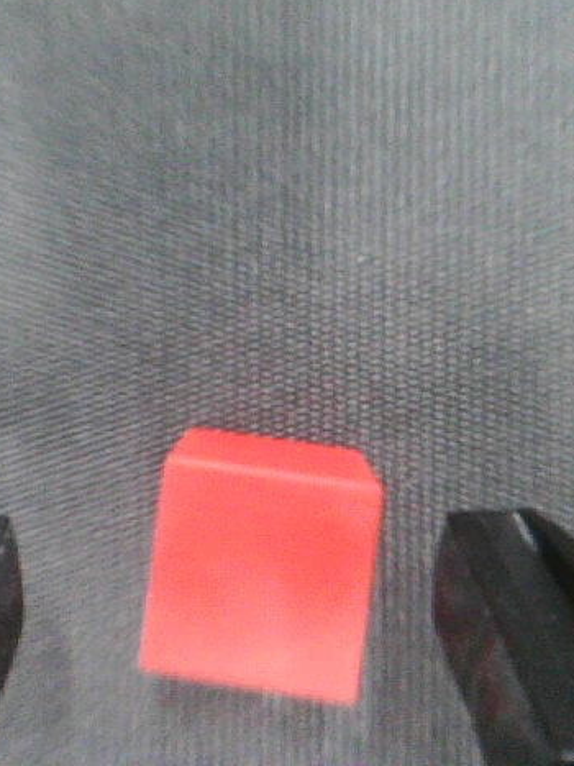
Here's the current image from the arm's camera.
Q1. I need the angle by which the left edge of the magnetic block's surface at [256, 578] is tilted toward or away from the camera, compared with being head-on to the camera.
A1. 5° away from the camera

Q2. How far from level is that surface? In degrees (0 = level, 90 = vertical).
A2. 5°

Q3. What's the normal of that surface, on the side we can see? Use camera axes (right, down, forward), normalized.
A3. (-0.04, 0.03, -1.00)

